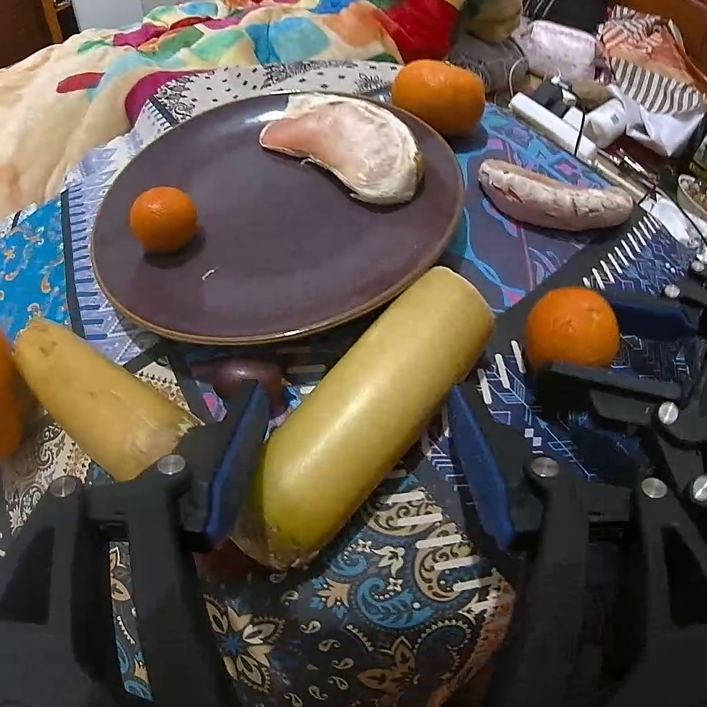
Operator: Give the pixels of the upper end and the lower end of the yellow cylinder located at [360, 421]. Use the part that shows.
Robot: [462, 278] and [250, 556]
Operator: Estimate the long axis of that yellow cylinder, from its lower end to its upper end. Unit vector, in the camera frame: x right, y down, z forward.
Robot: [0.59, -0.73, 0.35]
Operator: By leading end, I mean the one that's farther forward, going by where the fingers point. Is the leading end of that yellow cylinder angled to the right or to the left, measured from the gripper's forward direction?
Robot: to the right
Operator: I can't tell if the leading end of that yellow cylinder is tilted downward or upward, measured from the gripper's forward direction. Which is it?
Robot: upward
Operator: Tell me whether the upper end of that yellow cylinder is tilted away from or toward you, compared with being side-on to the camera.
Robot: away from me
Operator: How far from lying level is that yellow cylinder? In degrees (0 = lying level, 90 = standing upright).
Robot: 1 degree
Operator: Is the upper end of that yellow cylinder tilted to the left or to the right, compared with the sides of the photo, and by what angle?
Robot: 37 degrees to the right
